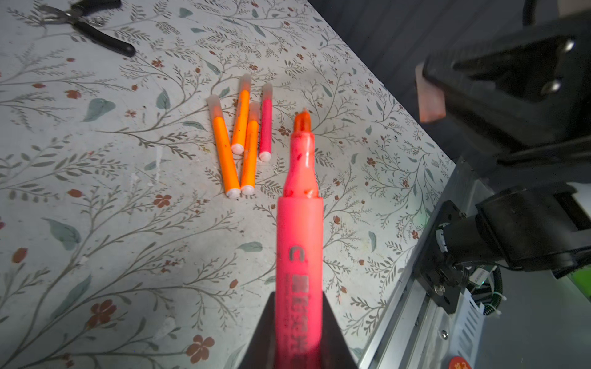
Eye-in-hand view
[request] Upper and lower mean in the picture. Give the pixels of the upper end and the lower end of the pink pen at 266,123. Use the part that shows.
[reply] 268,82 and 265,161
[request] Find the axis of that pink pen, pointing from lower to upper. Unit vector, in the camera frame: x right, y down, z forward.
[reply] x=-0.04, y=-0.86, z=0.50
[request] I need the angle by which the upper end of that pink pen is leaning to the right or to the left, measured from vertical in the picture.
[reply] 2° to the right
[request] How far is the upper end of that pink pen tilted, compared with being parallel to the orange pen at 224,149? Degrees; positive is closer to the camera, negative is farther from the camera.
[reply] -7
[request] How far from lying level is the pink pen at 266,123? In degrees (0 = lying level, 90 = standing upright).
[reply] 0°
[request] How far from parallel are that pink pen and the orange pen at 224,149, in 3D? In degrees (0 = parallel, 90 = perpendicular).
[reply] 18°
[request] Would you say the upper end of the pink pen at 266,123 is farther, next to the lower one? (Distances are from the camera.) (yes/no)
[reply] yes
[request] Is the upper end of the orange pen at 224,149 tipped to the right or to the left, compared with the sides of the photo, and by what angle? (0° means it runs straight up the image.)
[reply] 12° to the left
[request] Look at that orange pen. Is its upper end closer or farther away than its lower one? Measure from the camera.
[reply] farther away
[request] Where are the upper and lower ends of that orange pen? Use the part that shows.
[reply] 212,94 and 234,198
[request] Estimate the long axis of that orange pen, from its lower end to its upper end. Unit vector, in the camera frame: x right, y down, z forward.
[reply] x=-0.32, y=-0.88, z=0.36
